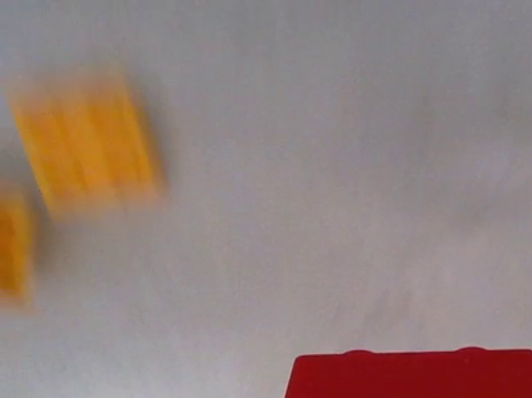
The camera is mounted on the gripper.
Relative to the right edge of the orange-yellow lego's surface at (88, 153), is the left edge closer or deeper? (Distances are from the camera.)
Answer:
Deeper
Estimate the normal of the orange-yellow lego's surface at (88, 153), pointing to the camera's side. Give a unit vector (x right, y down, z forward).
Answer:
[-0.16, 0.09, -0.98]
